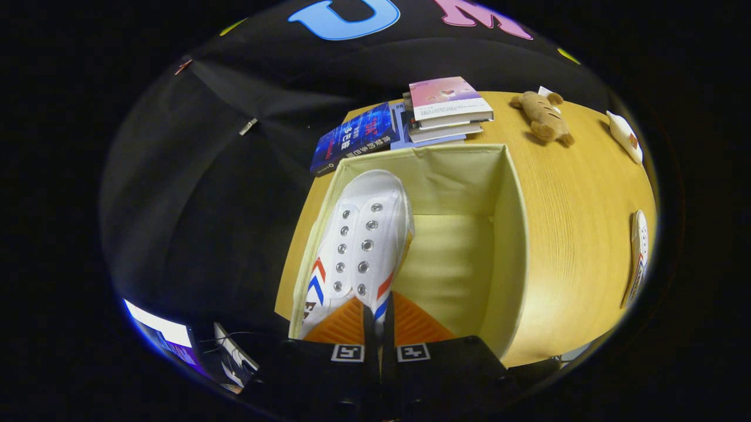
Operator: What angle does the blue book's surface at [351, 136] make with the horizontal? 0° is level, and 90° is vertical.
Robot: 10°.
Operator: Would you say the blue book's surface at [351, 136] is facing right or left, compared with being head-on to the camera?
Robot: Left.
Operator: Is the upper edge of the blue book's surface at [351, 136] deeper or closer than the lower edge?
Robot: Deeper.
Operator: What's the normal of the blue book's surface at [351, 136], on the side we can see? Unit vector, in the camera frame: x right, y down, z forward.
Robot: (-0.58, -0.35, -0.74)
